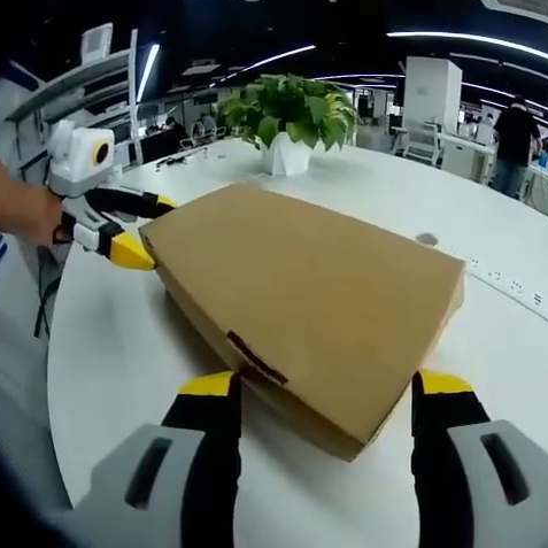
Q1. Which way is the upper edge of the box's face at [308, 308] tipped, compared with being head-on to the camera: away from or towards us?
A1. Away.

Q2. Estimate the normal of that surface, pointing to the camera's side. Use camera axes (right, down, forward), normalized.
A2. (-0.13, -0.78, -0.61)

